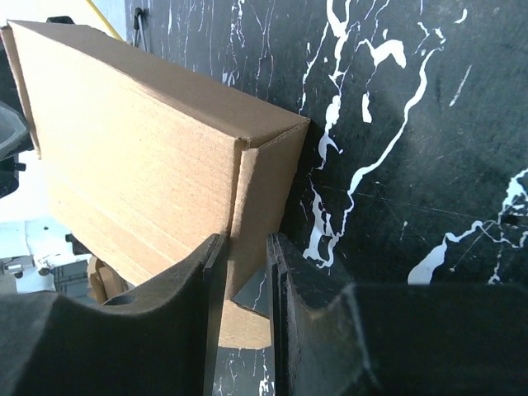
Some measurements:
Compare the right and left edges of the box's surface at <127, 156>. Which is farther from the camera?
Left
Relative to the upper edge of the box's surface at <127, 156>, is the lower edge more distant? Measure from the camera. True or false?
True
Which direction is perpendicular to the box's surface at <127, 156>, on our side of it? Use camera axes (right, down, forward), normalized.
[-0.58, 0.35, -0.74]
